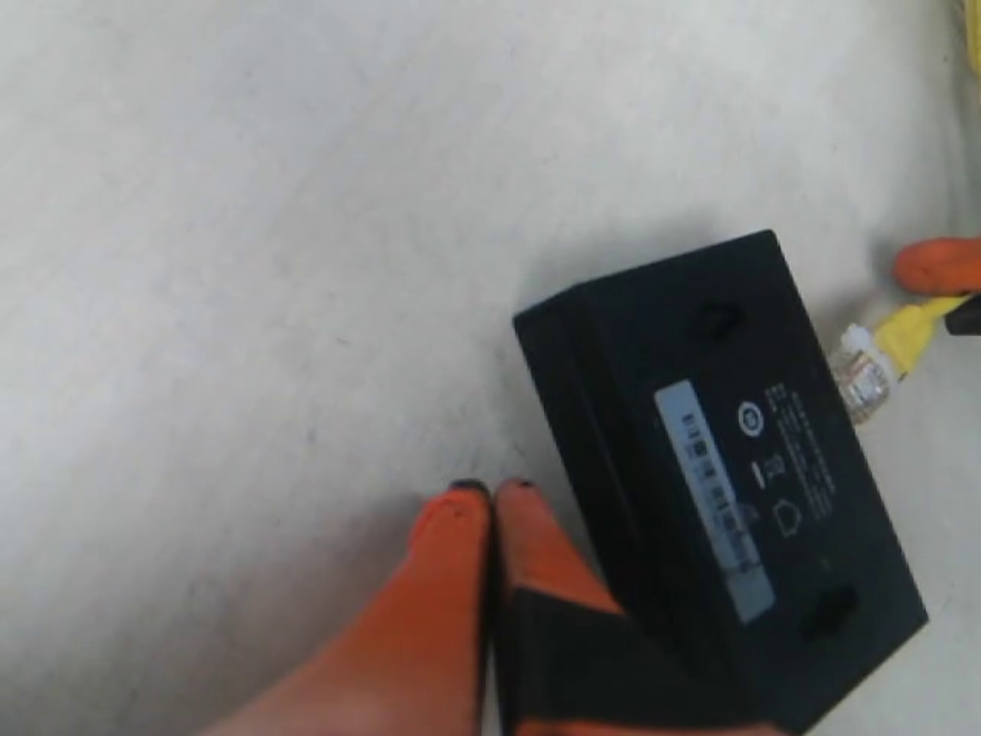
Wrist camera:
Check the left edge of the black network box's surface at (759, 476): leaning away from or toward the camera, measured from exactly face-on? Toward
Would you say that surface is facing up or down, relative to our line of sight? Up
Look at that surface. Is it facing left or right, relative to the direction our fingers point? Right
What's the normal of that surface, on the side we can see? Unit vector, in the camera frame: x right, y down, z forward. [0.49, -0.20, -0.85]
